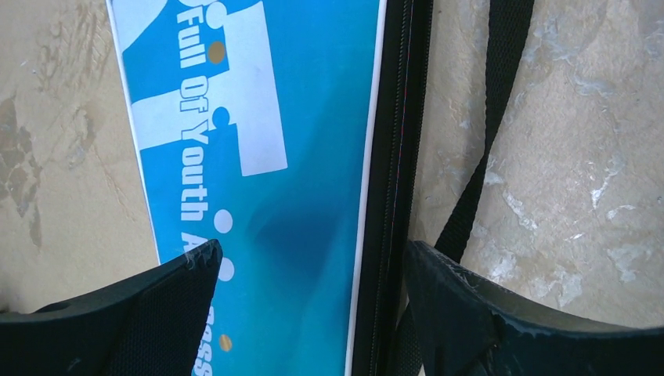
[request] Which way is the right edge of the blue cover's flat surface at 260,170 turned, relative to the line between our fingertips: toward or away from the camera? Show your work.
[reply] Normal (right, down, forward): [-0.42, 0.01, -0.91]
Line between the fingertips: [1.00, 0.01, -0.01]
Result: Toward the camera.
